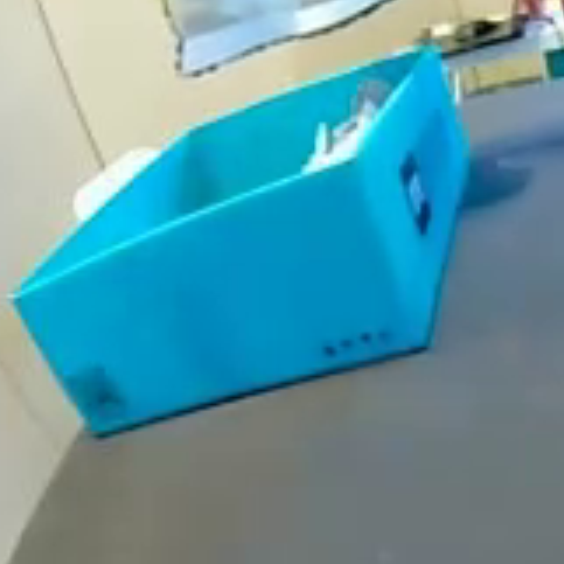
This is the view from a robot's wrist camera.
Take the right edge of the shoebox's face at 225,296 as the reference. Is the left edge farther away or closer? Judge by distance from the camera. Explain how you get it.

Normal (right, down, forward): [-0.25, 0.50, -0.83]
Result: farther away

